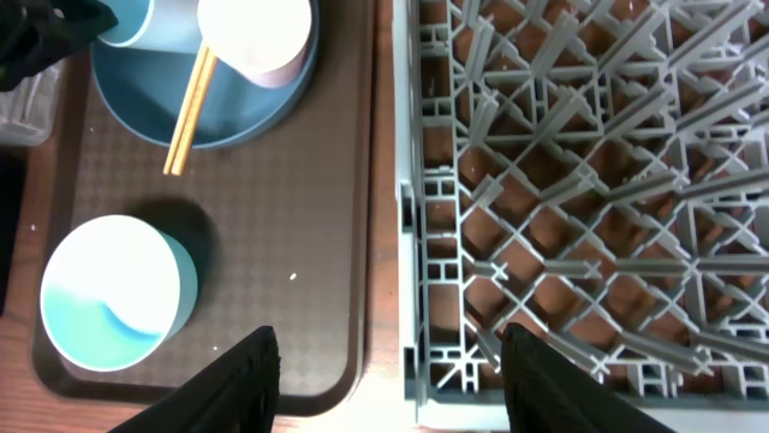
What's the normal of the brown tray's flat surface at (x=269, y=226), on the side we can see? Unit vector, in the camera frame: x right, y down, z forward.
(-0.11, -0.12, -0.99)
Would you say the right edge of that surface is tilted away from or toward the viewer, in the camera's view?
Toward
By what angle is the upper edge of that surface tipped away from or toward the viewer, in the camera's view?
6 deg away
